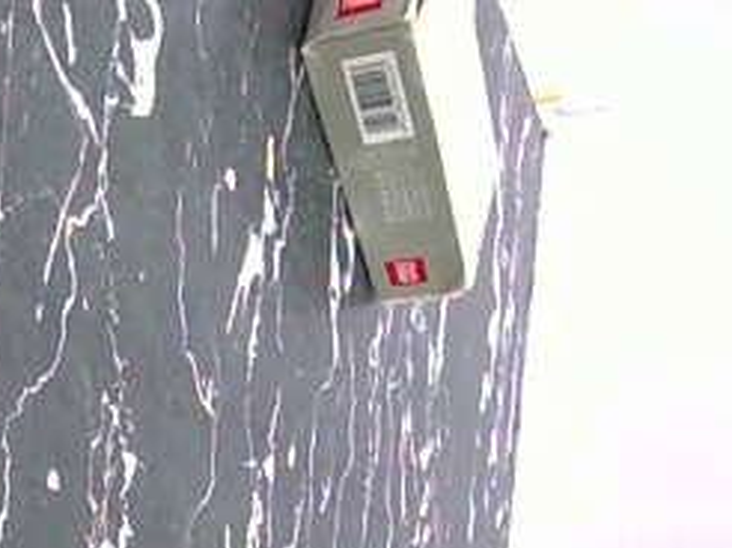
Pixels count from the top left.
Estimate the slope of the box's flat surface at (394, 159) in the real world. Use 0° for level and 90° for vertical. 90°
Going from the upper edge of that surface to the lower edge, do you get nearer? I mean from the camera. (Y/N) N
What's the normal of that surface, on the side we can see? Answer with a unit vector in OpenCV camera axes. (-0.11, 0.75, -0.65)
